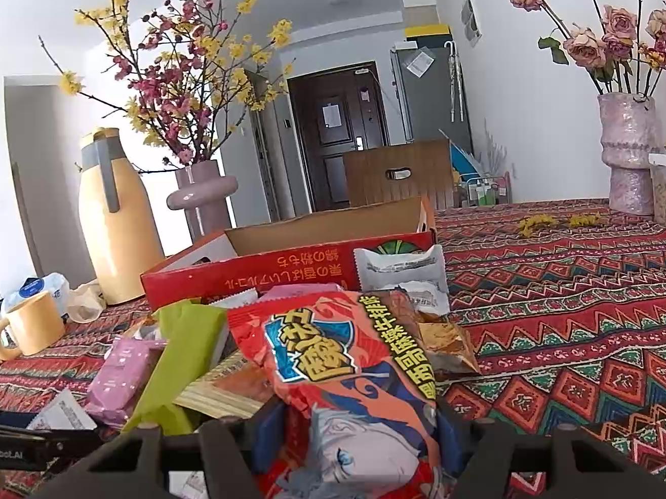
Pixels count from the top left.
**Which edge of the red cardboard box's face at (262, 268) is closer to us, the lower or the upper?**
upper

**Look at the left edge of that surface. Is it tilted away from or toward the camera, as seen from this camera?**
away

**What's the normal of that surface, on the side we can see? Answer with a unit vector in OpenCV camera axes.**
[-0.20, 0.26, -0.95]

